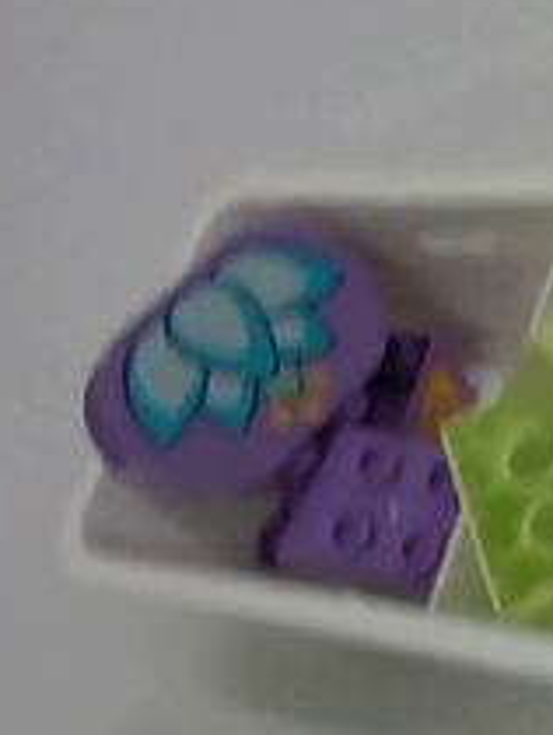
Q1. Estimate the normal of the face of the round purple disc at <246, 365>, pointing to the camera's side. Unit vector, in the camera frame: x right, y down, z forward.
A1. x=0.20, y=-0.13, z=-0.97

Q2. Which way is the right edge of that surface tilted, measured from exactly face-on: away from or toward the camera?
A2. Away

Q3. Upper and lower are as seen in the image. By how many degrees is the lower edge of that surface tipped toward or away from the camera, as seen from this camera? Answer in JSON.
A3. {"direction": "toward", "degrees": 8}

